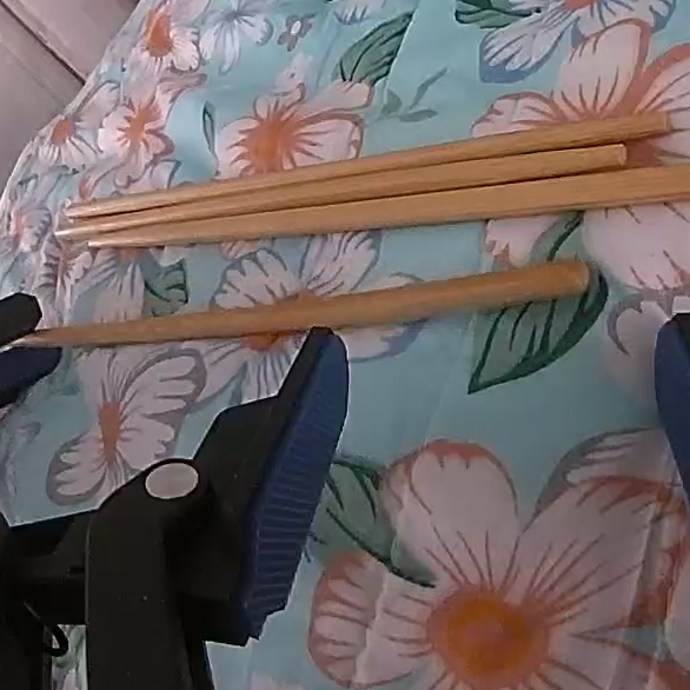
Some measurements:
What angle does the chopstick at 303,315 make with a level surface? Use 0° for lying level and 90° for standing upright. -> 1 degree
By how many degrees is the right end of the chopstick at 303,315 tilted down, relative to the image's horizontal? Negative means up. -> -6
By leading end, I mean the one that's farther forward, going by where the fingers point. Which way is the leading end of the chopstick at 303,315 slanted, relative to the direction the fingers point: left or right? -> left
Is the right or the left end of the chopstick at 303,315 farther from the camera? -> the left end
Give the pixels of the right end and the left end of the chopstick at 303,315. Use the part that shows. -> 591,275 and 18,340
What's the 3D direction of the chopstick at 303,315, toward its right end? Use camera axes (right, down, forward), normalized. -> x=0.77, y=-0.07, z=-0.64
